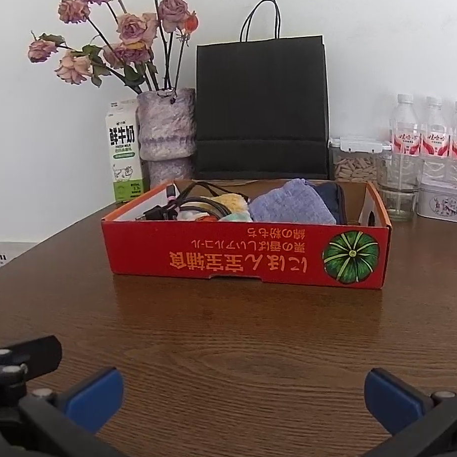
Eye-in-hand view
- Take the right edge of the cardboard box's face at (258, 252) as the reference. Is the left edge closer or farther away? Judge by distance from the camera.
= farther away
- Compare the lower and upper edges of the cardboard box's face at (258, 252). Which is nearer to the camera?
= upper
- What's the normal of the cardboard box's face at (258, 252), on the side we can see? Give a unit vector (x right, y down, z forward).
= (-0.25, 0.37, -0.89)
